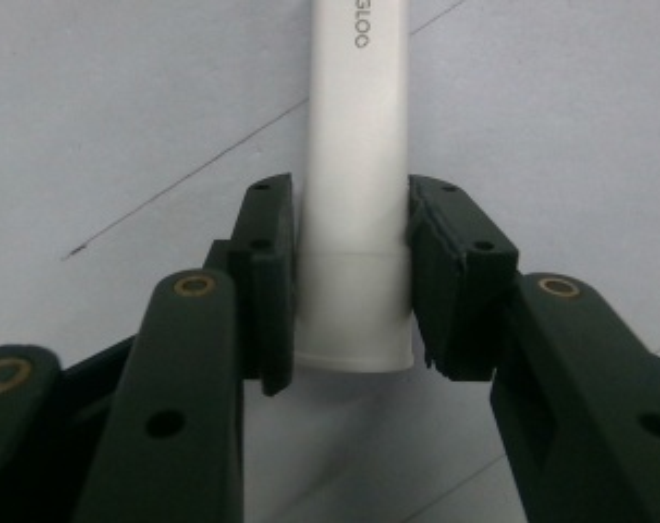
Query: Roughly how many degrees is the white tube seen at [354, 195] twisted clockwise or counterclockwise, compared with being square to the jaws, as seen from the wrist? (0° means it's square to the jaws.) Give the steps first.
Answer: Ends: upper [361, 0]; lower [348, 371]
Axis, lower to upper (right, down, forward): [0.03, -1.00, -0.03]
Fingers: [-0.02, -0.30, 0.95]
Result: Clockwise by 2 degrees.
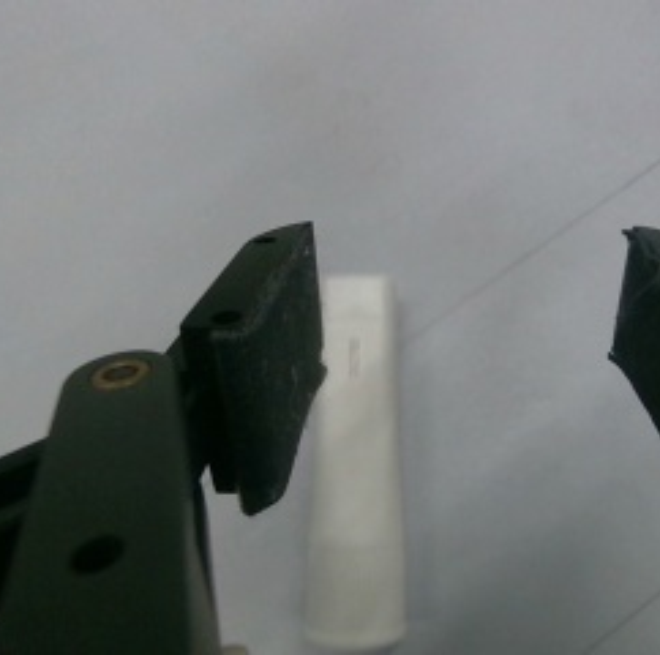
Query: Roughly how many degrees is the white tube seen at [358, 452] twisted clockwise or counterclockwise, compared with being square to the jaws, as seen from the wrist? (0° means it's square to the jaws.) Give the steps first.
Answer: Ends: upper [361, 276]; lower [356, 649]
Axis, lower to upper (right, down, forward): [0.02, -0.99, 0.11]
Fingers: [0.16, -0.30, 0.94]
Result: 0 degrees.
